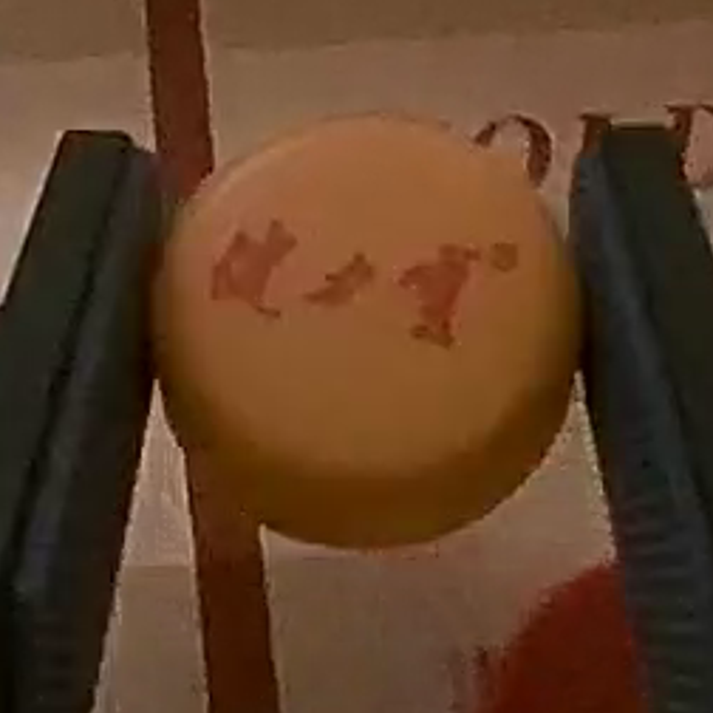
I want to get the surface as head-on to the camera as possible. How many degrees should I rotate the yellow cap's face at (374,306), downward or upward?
turn it down by 24°
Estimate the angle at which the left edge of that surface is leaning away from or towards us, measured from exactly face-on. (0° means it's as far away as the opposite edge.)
0°
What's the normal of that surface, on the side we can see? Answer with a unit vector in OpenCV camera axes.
x=-0.01, y=-0.38, z=-0.92
